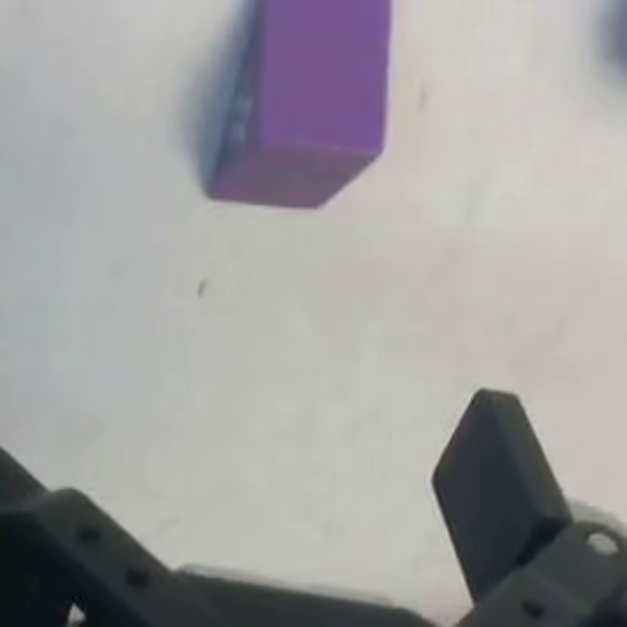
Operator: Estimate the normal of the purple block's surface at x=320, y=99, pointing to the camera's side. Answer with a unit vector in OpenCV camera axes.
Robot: x=0.21, y=-0.25, z=-0.95
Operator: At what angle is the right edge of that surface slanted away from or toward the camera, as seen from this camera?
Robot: away by 13 degrees
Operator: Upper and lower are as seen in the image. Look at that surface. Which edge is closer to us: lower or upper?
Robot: lower
